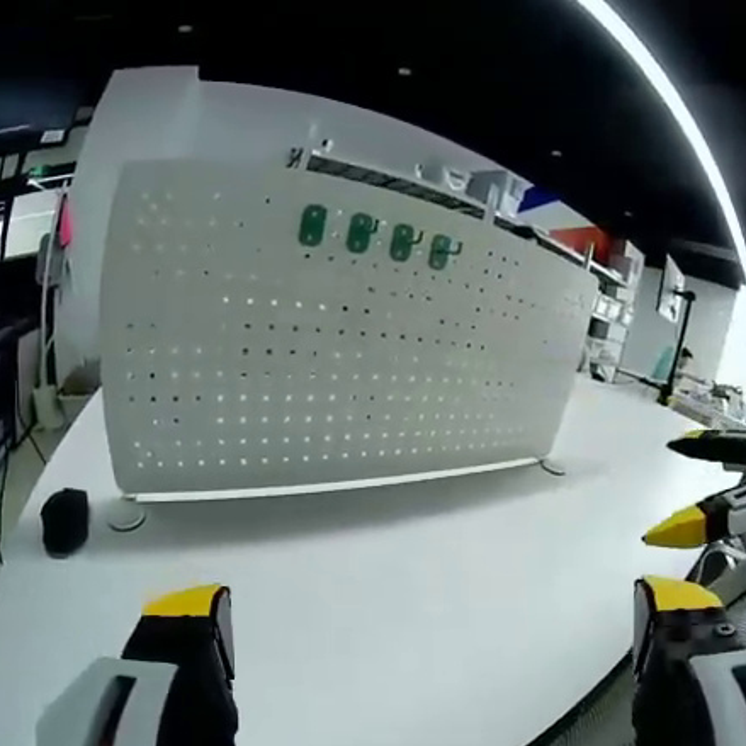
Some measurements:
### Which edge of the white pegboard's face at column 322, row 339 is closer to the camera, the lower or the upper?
the upper edge

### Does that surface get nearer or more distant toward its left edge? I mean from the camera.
nearer

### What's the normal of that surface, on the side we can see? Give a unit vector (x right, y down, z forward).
(0.38, 0.29, -0.88)

